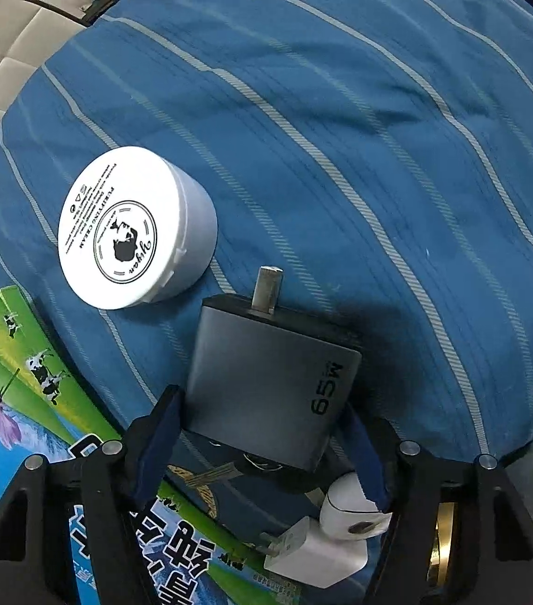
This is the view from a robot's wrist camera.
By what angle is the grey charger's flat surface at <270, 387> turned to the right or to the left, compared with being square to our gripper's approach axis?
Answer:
To the left by 10 degrees
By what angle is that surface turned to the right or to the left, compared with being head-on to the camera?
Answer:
To the left by 8 degrees
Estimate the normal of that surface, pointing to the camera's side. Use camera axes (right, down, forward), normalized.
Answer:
x=-0.15, y=0.01, z=-0.99
